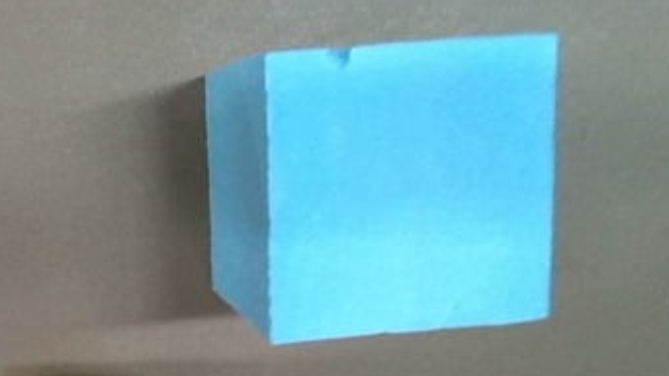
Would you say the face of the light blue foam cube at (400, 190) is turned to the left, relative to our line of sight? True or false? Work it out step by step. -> Normal (right, down, forward): (0.35, 0.08, -0.93)
Result: False
